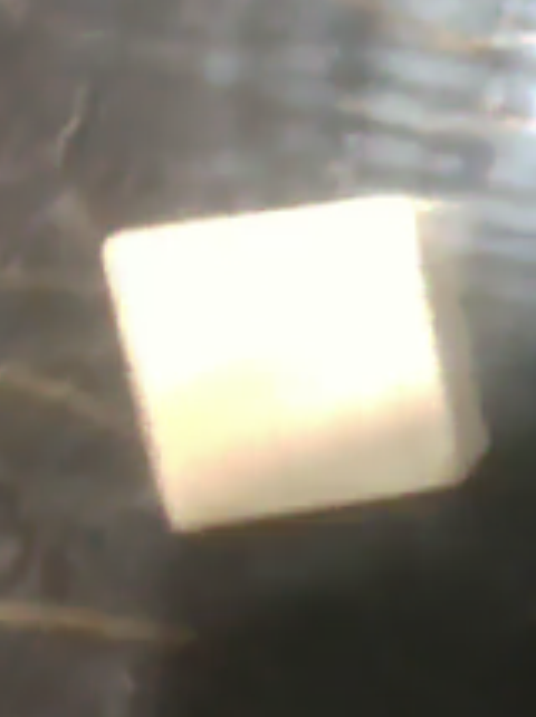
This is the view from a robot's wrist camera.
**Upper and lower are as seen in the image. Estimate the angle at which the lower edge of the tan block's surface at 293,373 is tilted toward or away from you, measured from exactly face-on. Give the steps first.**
Normal (right, down, forward): x=-0.22, y=0.07, z=-0.97
Result: 5 degrees away from me

